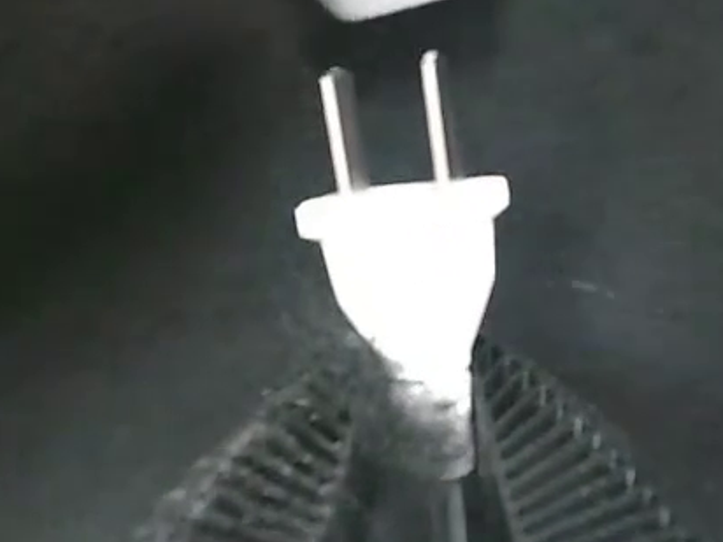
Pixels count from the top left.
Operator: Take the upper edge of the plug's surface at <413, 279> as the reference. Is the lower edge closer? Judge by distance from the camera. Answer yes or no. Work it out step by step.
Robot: Normal (right, down, forward): x=-0.11, y=0.30, z=-0.95
Result: no
